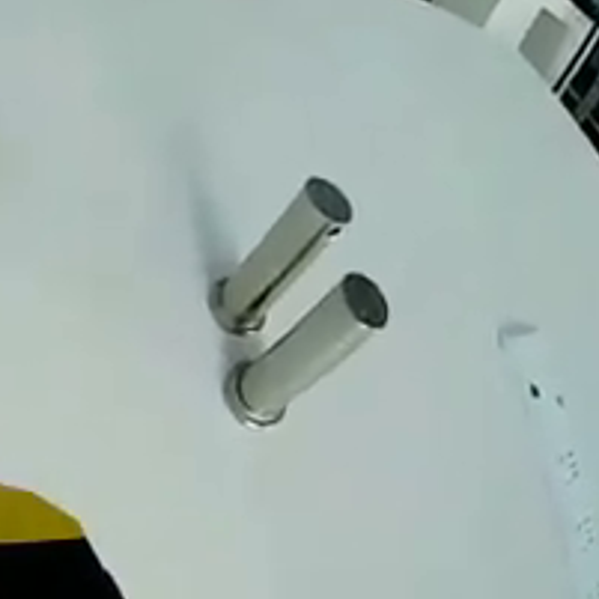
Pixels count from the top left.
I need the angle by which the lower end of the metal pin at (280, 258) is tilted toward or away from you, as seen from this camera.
37 deg away from me
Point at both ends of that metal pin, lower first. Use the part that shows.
(219, 324) and (338, 189)
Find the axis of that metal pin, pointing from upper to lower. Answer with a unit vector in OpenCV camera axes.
[-0.59, 0.54, 0.60]
